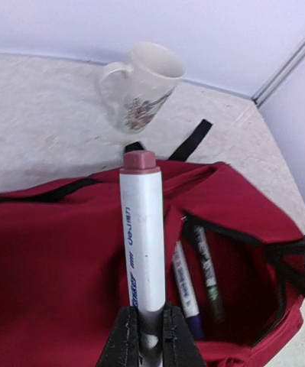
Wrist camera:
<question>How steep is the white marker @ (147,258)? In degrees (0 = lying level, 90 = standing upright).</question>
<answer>35°</answer>
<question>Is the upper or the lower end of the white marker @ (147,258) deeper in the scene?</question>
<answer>lower</answer>
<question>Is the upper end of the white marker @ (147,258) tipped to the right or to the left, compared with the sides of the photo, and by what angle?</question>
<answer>left by 3°</answer>
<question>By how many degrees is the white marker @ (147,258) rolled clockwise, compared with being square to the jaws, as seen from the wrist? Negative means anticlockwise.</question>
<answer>-1</answer>
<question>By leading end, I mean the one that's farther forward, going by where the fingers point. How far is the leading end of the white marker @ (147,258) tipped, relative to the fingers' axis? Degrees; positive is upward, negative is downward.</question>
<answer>71</answer>
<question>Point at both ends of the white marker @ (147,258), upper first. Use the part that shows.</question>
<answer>(141,150) and (152,366)</answer>
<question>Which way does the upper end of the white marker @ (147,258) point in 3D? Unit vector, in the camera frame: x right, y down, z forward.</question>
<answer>x=-0.04, y=-0.99, z=-0.13</answer>
